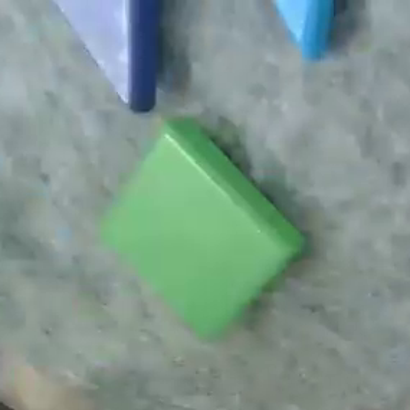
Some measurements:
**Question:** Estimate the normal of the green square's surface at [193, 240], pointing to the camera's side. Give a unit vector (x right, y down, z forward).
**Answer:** x=-0.53, y=0.29, z=-0.80

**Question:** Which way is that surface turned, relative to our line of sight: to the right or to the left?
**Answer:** left

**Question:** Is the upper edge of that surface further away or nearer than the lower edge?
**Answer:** nearer

